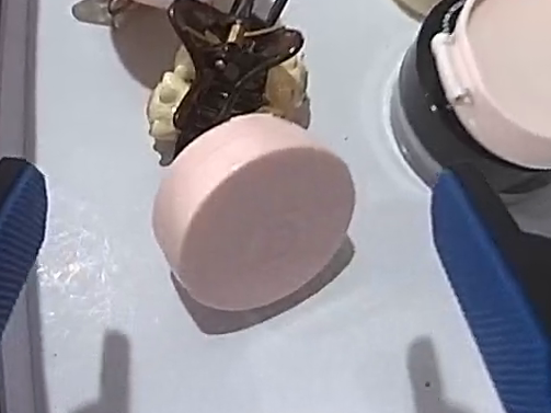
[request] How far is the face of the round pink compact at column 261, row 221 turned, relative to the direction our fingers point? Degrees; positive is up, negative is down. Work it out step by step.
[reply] Normal (right, down, forward): x=0.52, y=0.51, z=-0.69
Fingers: x=-0.06, y=-0.56, z=0.82
Result: -1
